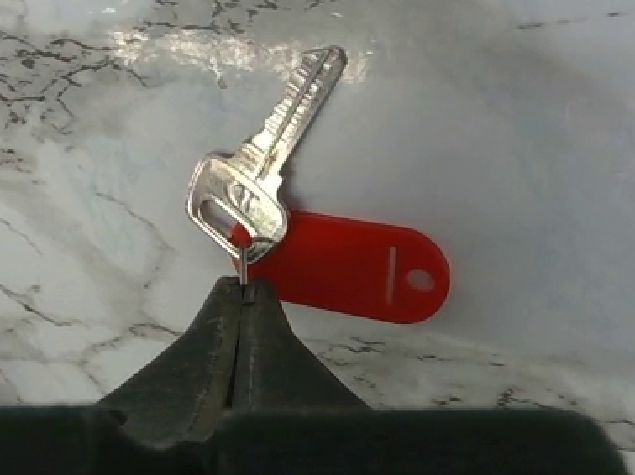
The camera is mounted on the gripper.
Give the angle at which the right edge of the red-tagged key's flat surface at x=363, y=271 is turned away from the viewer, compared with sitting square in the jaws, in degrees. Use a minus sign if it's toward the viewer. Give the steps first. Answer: Normal (right, down, forward): (-0.29, 0.49, -0.82)
Line between the fingertips: (1.00, -0.01, 0.06)
Result: -21
